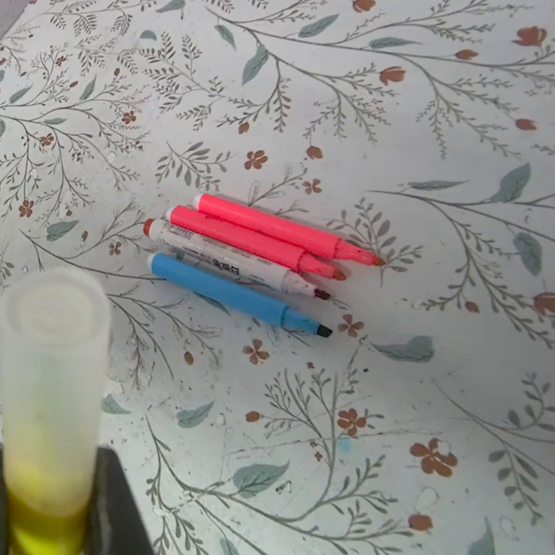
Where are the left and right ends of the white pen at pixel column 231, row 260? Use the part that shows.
column 144, row 227 and column 330, row 297

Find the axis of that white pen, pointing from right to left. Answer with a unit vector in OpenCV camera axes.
x=-0.91, y=-0.33, z=0.26

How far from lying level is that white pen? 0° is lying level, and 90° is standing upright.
1°

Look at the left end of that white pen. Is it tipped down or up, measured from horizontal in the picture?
up

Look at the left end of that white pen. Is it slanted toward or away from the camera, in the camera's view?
away

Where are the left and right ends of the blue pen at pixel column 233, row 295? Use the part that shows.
column 149, row 260 and column 330, row 335

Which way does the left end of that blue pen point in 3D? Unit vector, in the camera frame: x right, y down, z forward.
x=-0.91, y=-0.31, z=0.26

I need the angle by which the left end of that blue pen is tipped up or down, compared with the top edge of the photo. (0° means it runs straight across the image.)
22° up

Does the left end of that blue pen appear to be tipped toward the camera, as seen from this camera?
no

